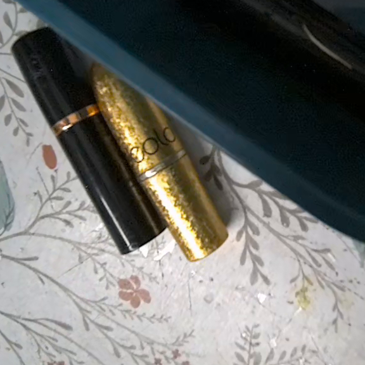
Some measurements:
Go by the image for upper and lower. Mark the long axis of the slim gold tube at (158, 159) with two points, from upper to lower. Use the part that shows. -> (100, 60) and (212, 251)
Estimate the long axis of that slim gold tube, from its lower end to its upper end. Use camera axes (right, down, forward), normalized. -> [-0.52, -0.85, -0.08]
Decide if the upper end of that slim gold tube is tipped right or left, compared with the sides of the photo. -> left
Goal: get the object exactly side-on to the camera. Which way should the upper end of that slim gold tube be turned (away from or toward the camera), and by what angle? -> turn it 1 deg away from the camera
